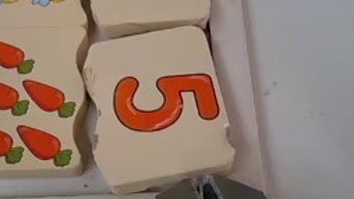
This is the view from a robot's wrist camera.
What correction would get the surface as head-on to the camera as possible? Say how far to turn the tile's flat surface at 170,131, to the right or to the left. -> turn it 1 deg right
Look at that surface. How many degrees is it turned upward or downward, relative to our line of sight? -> 29 deg up
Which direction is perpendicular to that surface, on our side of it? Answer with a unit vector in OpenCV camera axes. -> x=-0.01, y=-0.54, z=-0.84
